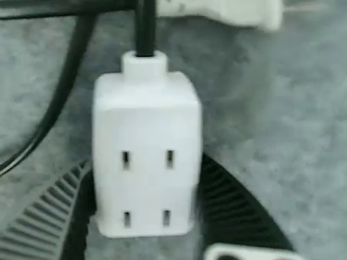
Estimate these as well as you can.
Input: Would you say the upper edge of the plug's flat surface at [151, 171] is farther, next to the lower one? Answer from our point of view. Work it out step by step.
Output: Normal (right, down, forward): x=0.14, y=0.45, z=-0.88
Result: No
